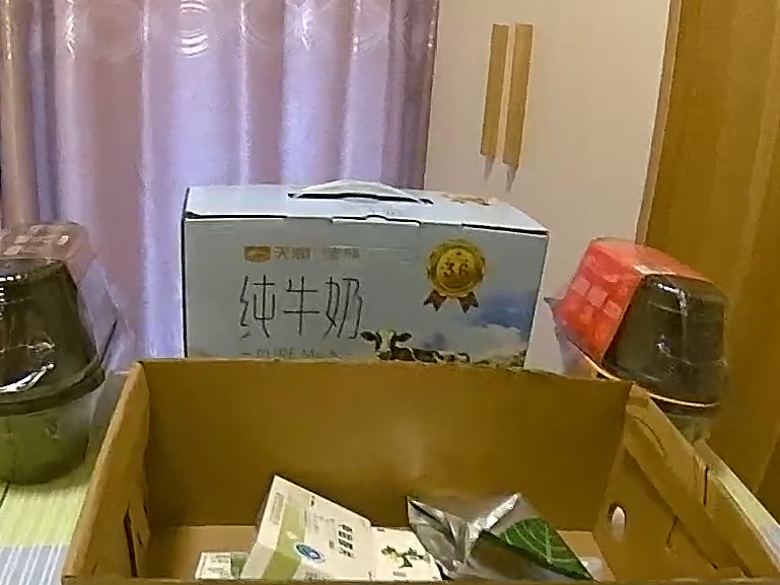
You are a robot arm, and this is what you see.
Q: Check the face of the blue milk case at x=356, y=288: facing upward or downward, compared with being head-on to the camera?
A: Downward
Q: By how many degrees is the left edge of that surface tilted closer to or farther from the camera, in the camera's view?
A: Closer to the camera by 11 degrees
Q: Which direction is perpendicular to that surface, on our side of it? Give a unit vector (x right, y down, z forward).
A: (0.21, 0.30, -0.93)
